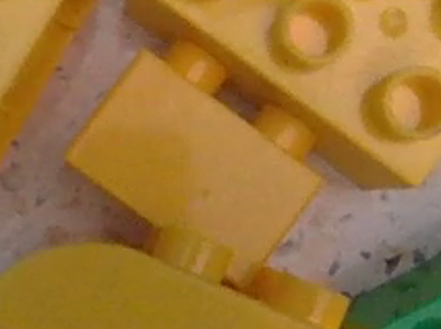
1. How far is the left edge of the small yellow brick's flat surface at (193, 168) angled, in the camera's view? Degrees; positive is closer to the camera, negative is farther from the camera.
7
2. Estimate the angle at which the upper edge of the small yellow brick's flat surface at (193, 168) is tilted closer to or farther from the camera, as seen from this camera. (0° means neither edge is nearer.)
Farther by 1°
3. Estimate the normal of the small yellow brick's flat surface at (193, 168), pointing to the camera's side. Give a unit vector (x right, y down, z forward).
(0.15, -0.02, -0.99)
